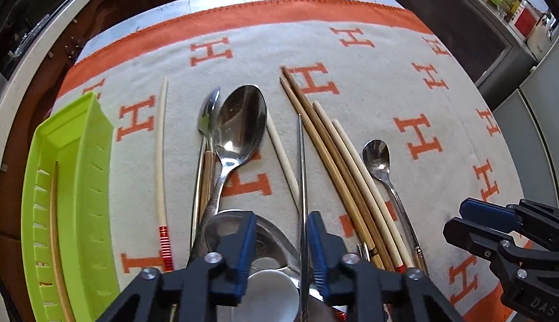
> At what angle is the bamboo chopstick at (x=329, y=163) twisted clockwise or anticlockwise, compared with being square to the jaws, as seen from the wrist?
anticlockwise by 28°
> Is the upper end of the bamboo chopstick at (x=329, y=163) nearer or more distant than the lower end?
more distant
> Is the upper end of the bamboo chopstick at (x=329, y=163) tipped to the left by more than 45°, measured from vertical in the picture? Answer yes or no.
no
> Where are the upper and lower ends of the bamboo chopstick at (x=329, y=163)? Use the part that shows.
(x=281, y=77) and (x=371, y=251)
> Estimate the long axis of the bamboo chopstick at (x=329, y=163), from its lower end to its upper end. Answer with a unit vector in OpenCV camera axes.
(-0.38, -0.85, 0.35)
